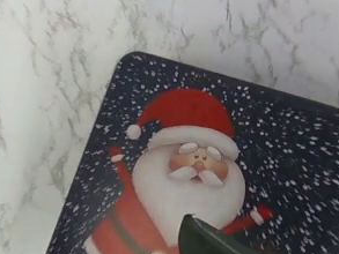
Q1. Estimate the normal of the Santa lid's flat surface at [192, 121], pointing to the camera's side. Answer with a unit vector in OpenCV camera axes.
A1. [-0.28, -0.15, -0.95]

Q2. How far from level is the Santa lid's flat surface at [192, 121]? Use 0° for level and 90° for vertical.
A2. 1°

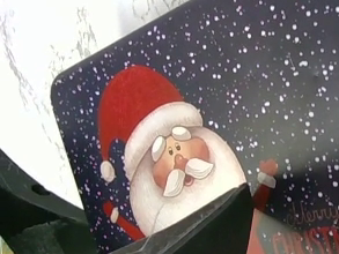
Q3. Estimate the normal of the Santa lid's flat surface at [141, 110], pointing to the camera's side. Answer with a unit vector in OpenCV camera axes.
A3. [-0.76, 0.16, -0.63]

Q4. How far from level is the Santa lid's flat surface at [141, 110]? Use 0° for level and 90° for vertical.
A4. 3°

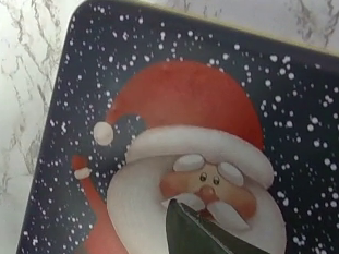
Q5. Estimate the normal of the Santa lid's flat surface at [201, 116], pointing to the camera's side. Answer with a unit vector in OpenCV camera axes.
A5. [-0.36, 0.07, -0.93]

